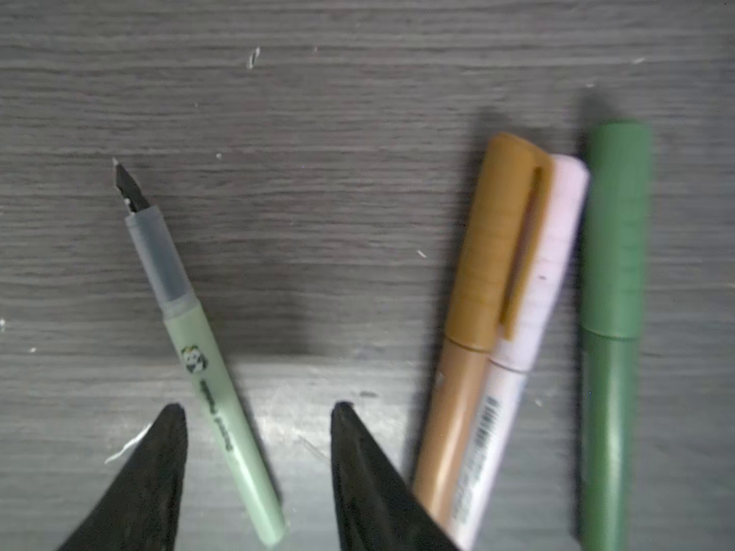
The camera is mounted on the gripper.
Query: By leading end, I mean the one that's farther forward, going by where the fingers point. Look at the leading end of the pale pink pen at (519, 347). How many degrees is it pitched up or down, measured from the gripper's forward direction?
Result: 73 degrees up
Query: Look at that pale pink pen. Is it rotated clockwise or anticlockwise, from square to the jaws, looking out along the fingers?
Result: clockwise
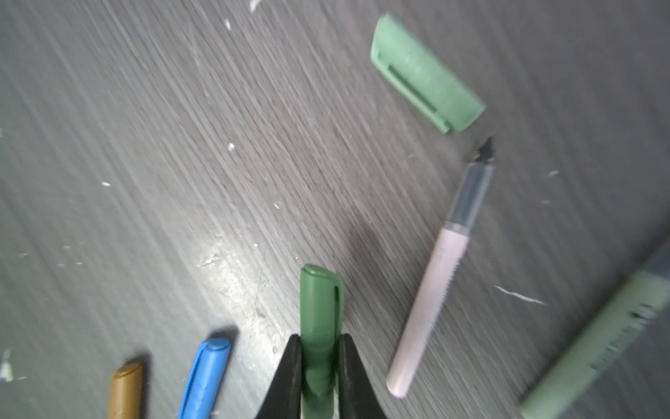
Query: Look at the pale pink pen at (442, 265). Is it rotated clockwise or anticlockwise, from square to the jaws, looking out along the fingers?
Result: clockwise
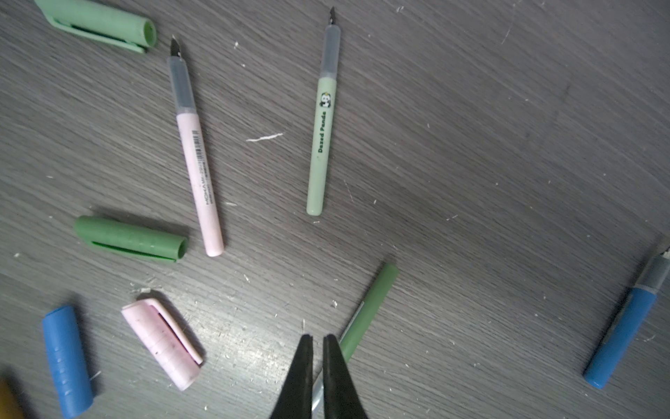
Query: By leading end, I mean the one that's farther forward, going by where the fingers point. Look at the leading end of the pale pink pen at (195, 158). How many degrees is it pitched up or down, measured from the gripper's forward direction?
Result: 67 degrees up
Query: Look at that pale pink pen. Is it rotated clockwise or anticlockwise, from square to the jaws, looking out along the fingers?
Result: anticlockwise
